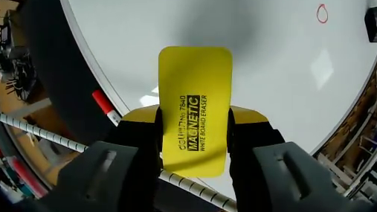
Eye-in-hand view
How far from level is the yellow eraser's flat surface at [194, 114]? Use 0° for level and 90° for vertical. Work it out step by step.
Normal (right, down, forward): x=-0.05, y=0.33, z=-0.94
Up: x=-0.02, y=0.40, z=-0.92
Result: 5°.
